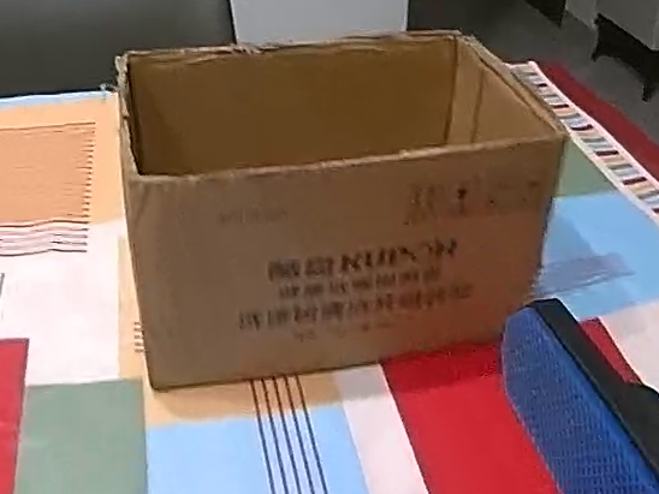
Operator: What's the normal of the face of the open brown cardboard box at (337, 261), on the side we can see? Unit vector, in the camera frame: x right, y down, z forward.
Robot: (0.24, 0.63, -0.74)
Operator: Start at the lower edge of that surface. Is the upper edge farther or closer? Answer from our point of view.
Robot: Closer
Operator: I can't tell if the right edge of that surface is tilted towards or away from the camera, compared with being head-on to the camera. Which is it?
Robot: Away
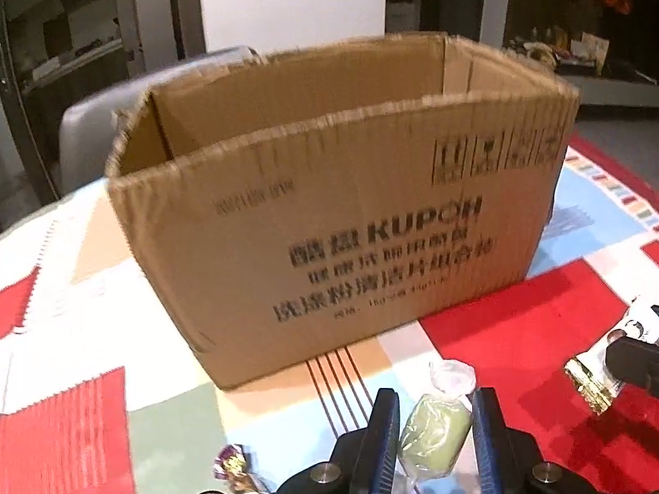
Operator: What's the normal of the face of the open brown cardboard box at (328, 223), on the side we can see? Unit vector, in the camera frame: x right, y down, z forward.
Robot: (0.30, 0.61, -0.73)
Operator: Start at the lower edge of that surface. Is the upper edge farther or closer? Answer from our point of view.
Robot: Closer
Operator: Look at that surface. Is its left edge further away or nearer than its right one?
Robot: Nearer
